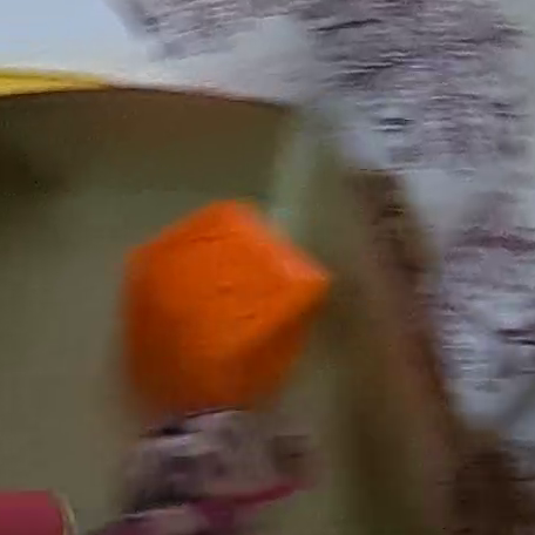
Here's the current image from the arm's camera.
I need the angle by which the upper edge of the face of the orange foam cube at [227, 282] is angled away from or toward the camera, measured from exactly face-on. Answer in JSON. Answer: {"direction": "away", "degrees": 39}
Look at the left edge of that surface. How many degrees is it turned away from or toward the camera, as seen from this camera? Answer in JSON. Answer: {"direction": "toward", "degrees": 9}
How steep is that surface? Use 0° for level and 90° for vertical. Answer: 4°
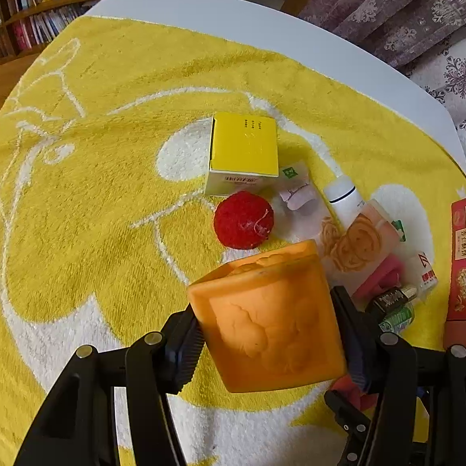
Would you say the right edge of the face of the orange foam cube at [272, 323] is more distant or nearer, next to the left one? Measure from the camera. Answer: nearer
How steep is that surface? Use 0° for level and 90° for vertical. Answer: 35°
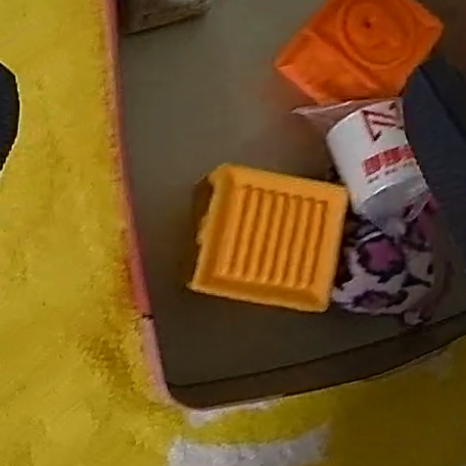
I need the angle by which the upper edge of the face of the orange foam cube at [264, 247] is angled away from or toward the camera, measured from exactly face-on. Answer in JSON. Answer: {"direction": "away", "degrees": 2}
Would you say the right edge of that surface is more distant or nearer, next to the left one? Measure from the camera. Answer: more distant
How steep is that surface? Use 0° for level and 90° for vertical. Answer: 1°
